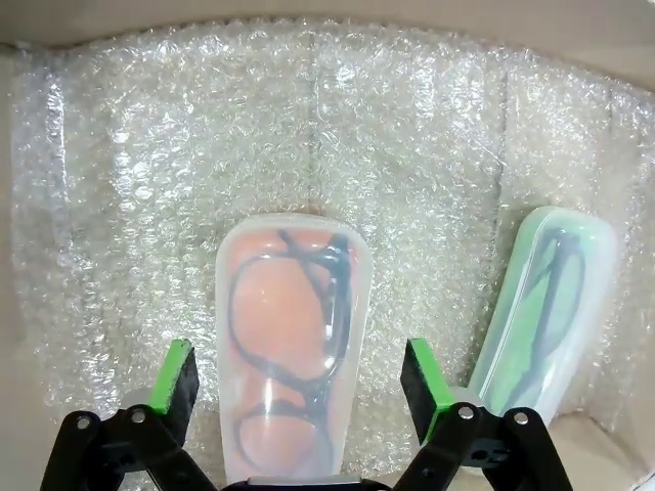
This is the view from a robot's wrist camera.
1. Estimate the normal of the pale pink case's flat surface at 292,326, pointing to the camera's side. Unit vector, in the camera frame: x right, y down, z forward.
x=0.12, y=0.27, z=-0.96
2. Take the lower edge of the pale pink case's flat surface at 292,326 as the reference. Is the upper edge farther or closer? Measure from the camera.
Closer.
